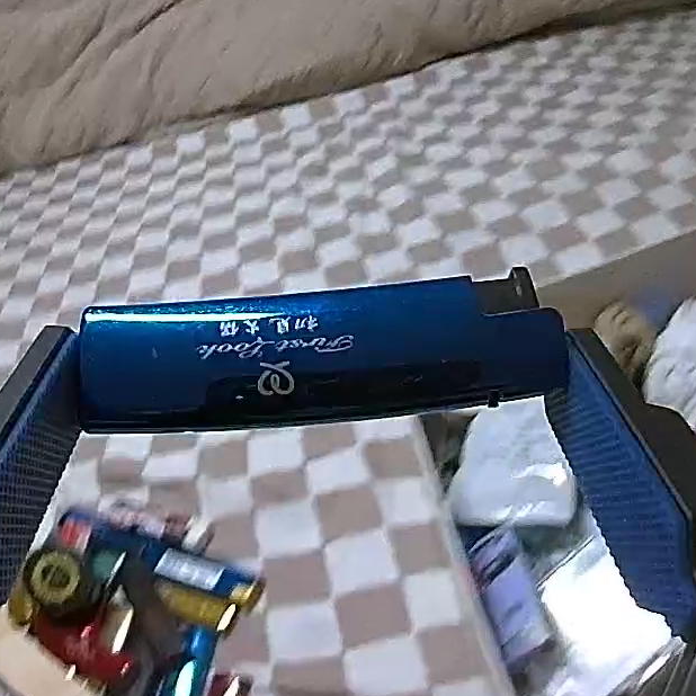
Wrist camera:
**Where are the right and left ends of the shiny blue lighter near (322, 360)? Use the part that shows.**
(566, 328) and (78, 374)

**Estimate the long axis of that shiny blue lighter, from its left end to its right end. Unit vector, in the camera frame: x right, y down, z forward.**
x=0.99, y=-0.10, z=0.00

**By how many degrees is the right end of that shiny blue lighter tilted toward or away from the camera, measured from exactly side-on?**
3 degrees toward.

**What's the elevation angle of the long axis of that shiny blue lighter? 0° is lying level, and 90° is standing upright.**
7 degrees.

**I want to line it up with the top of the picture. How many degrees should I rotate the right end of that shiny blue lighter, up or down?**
Turn it 5 degrees down.

